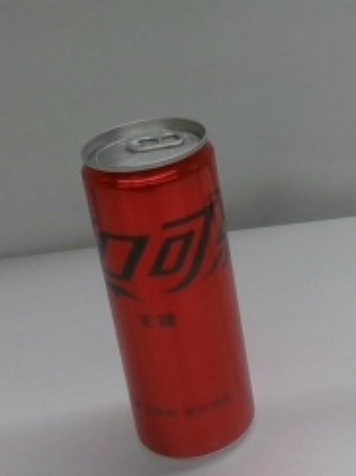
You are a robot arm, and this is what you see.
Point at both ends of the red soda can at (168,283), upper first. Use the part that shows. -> (137,122) and (202,454)
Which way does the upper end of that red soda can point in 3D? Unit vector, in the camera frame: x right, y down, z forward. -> (-0.17, -0.88, -0.44)
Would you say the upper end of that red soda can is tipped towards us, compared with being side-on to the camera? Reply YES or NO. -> YES
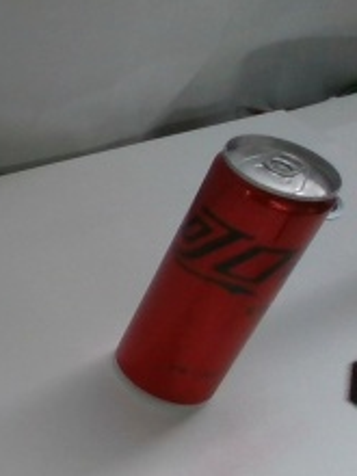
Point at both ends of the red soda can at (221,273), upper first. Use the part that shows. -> (292,142) and (154,395)
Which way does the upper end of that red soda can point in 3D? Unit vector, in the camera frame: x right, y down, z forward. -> (0.40, -0.88, -0.27)
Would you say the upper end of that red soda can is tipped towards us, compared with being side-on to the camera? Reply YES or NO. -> YES
